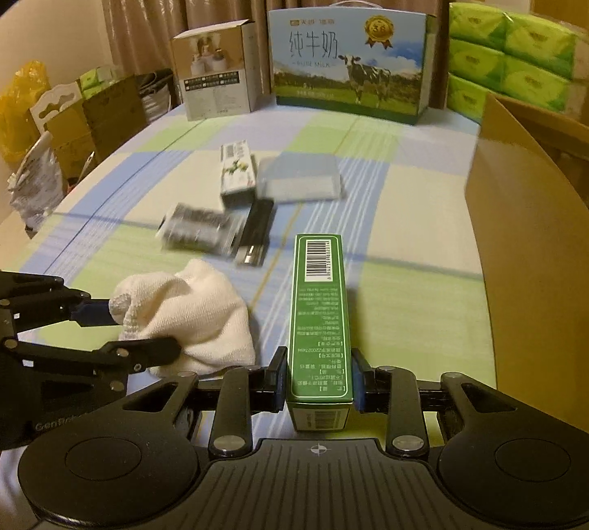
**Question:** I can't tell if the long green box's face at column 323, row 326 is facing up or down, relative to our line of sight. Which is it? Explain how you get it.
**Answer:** Normal (right, down, forward): x=-0.10, y=-0.68, z=-0.72
Result: Up

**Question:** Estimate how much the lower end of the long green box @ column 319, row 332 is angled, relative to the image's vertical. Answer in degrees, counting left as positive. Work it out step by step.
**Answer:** Ends: lower column 319, row 431; upper column 319, row 234
Result: 0

